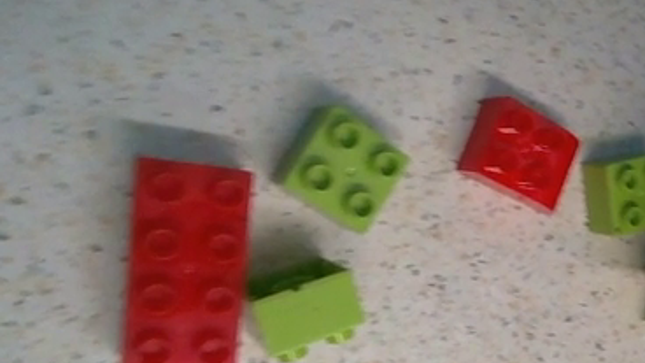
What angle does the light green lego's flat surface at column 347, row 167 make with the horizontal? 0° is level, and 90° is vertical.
2°.
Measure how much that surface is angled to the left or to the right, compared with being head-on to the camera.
18° right.
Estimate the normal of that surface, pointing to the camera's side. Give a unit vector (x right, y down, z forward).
(0.27, 0.02, -0.96)
